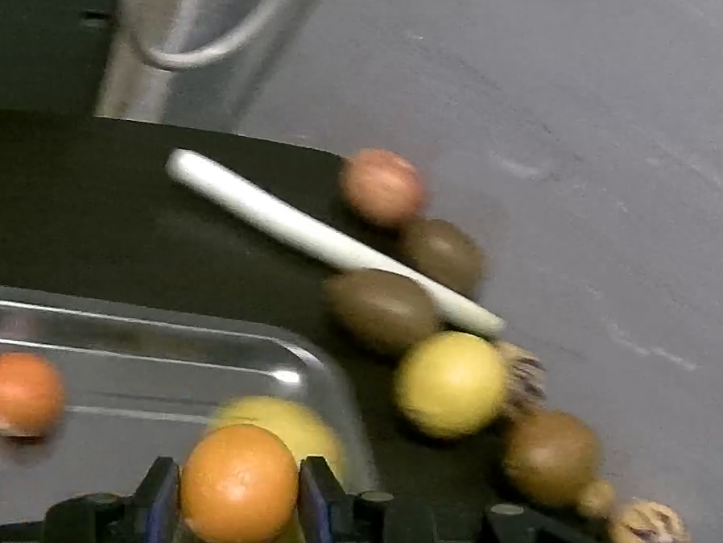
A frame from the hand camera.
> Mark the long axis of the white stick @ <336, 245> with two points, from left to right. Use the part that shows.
<165, 165> and <504, 332>
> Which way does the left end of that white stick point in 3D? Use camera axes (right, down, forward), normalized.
[-0.89, -0.44, -0.15]
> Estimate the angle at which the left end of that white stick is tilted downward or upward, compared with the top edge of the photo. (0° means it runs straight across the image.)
up by 26°
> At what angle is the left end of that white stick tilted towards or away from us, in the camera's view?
towards by 6°
